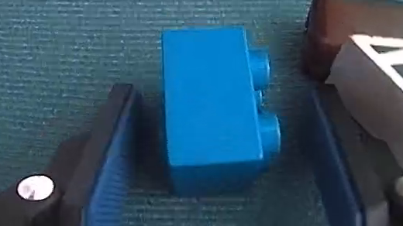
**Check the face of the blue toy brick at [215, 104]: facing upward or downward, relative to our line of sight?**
up

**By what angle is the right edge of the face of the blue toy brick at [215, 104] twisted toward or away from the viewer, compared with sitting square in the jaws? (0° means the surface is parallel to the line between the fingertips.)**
1° toward

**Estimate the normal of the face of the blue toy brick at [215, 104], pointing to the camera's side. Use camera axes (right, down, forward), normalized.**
(-0.03, -0.34, -0.94)

